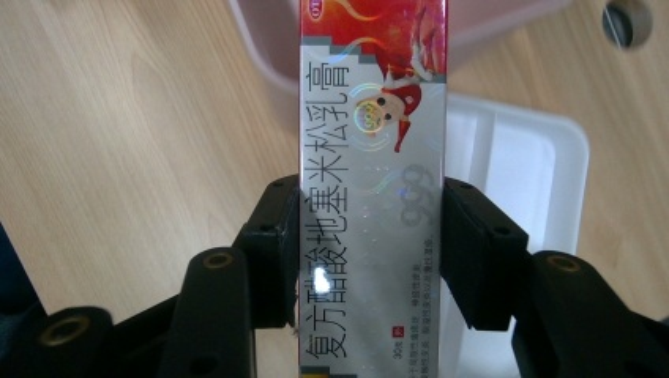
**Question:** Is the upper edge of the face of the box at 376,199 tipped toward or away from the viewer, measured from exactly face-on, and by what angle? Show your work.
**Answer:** Normal (right, down, forward): [-0.01, 0.07, -1.00]
Result: 6 deg toward

